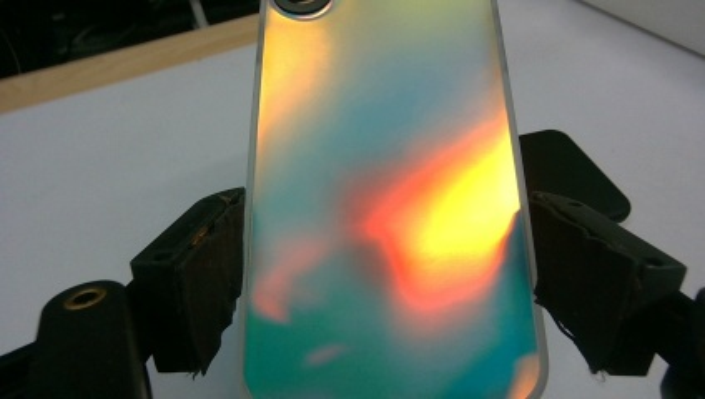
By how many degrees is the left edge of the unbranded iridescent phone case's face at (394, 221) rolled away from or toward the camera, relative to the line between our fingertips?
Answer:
3° away
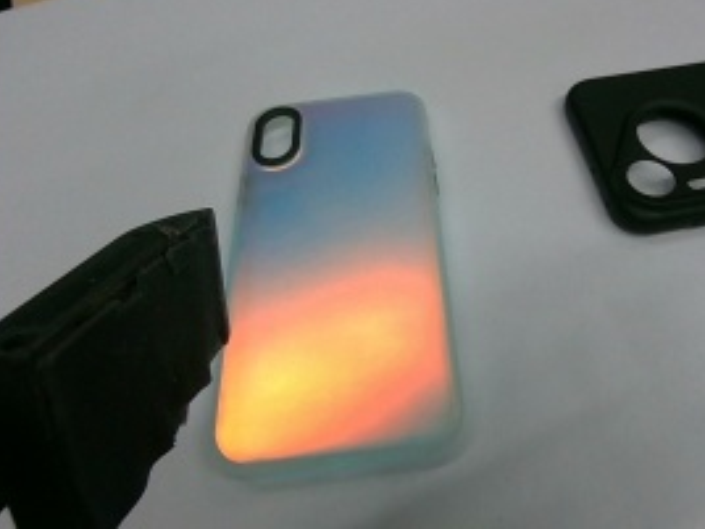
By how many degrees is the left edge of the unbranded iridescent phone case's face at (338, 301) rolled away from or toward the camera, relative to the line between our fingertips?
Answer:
1° away
